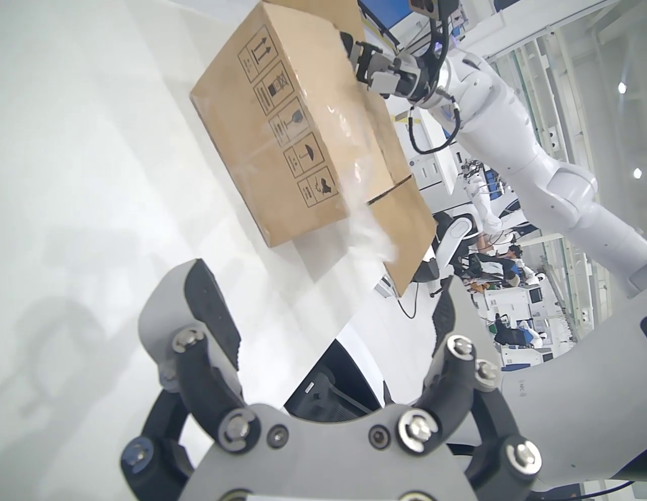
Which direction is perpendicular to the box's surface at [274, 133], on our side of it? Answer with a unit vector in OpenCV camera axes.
x=-0.51, y=0.35, z=-0.78
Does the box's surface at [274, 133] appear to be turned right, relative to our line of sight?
No.
